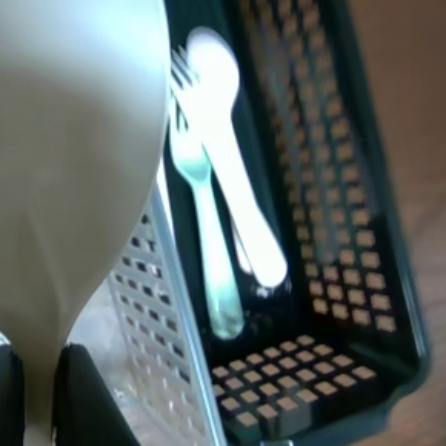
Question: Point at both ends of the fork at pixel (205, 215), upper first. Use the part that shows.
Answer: (175, 97) and (235, 338)

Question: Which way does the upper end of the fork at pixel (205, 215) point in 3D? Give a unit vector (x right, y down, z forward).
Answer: (-0.21, -0.96, -0.19)

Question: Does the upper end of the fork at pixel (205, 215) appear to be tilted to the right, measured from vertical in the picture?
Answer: nope

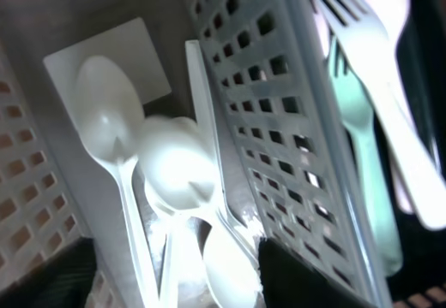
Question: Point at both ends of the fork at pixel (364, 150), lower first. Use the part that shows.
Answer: (398, 276) and (334, 37)

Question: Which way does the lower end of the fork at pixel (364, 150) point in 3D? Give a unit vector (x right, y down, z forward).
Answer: (0.34, 0.91, 0.25)

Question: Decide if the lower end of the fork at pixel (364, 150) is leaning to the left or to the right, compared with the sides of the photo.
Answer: right

